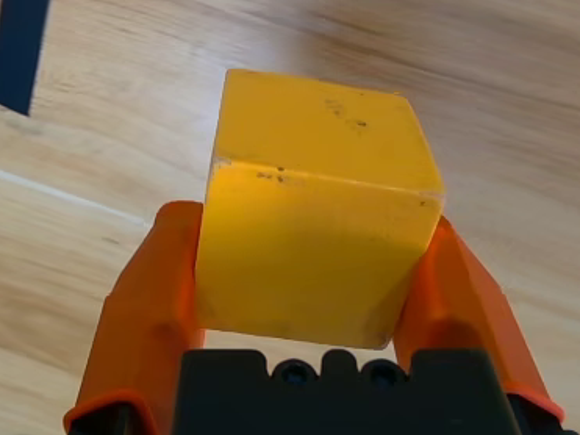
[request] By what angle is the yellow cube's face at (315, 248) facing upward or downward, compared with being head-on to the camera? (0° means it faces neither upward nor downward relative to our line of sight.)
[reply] down by 39 degrees
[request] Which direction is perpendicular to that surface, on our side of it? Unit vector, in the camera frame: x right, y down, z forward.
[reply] [0.02, 0.59, -0.81]
